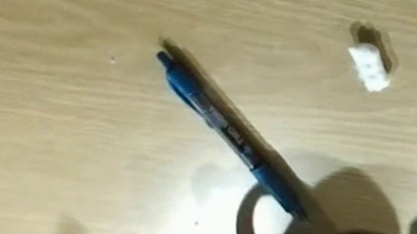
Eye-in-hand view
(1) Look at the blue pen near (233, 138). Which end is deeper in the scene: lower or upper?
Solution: the lower end
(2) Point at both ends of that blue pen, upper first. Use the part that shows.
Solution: (157, 53) and (305, 219)
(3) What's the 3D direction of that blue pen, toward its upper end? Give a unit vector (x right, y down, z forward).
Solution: (-0.64, -0.75, -0.19)
